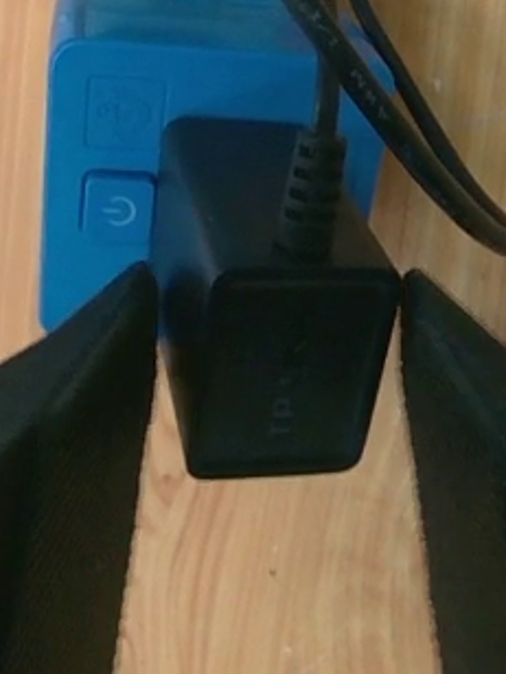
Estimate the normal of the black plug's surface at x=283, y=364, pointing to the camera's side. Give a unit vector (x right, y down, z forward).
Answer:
(0.19, 0.54, -0.82)
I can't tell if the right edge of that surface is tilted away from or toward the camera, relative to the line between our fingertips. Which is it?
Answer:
Away from the camera
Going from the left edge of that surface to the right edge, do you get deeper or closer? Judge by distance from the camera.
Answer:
Deeper
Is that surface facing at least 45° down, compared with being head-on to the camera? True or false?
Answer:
False
